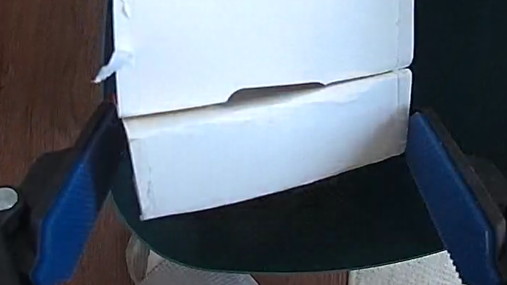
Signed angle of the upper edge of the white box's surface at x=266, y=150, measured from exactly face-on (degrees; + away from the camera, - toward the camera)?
-22
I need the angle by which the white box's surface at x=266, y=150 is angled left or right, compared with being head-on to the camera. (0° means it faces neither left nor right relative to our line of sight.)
23° right.
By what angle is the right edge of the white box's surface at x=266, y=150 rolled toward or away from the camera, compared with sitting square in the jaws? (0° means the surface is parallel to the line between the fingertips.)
21° away.
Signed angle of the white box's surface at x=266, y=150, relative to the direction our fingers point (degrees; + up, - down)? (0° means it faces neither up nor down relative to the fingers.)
13
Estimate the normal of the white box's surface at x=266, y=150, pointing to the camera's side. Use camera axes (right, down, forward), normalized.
x=0.34, y=0.34, z=-0.88
